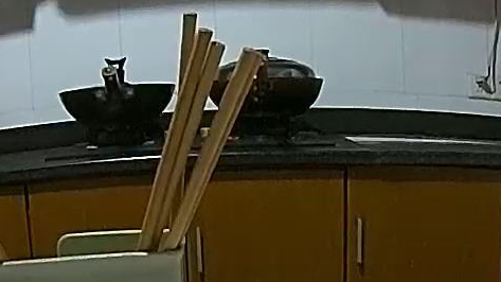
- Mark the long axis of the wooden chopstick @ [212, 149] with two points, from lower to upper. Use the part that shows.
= [171, 250] and [255, 49]
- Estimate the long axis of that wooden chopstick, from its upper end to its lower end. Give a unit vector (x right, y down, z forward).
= x=-0.39, y=0.89, z=0.23
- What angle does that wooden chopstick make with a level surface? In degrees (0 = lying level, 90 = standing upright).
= 63°
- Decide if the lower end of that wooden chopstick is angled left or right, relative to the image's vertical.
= left
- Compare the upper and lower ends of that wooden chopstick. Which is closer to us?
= the upper end
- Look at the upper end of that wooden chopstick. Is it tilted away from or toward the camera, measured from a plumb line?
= toward the camera
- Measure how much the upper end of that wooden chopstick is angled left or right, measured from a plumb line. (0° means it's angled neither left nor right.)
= right by 24°
